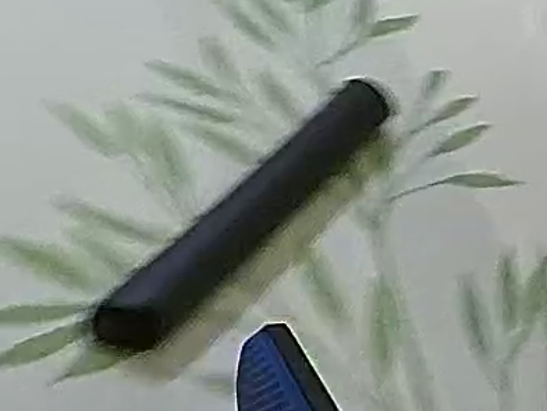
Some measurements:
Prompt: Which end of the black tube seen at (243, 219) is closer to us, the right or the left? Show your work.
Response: Ends: left (102, 346); right (379, 86)
Axis, right to left (right, down, forward): x=-0.56, y=0.53, z=-0.64
Result: Left.

